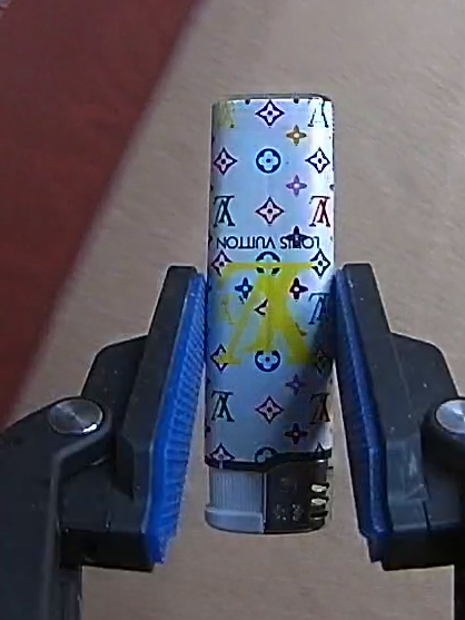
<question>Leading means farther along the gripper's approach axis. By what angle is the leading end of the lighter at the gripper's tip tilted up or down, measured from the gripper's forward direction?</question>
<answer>56 degrees up</answer>
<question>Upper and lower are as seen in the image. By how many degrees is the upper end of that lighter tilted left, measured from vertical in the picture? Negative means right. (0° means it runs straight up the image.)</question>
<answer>0</answer>
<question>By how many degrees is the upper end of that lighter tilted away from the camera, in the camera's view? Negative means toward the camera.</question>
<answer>2</answer>
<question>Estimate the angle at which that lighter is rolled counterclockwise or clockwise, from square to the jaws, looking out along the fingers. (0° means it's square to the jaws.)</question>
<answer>0 degrees</answer>
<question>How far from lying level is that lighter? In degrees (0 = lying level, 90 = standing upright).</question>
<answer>8 degrees</answer>
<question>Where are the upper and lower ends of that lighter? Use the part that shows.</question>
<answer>[270, 94] and [269, 533]</answer>
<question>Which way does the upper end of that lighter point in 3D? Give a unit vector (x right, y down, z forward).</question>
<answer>[0.01, -1.00, 0.04]</answer>
